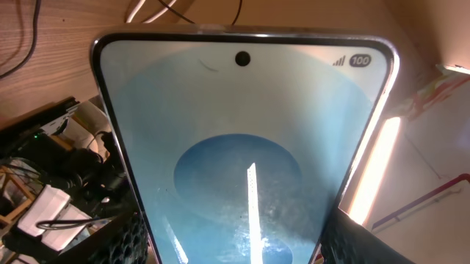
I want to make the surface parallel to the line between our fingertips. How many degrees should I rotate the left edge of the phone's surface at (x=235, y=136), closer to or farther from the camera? turn it 1 deg closer to the camera
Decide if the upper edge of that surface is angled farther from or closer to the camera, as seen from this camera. closer to the camera
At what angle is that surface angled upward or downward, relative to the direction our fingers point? 6 deg downward
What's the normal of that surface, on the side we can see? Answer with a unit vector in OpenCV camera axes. x=-0.02, y=0.52, z=-0.85
